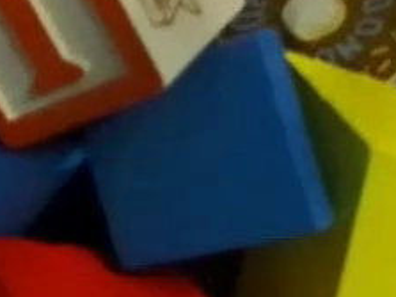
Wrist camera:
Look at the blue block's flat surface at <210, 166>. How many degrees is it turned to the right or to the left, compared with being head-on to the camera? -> 30° to the left
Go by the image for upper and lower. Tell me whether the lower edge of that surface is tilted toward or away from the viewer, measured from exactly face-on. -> Away from the viewer
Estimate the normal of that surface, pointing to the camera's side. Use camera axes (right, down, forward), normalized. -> x=-0.49, y=0.22, z=-0.84
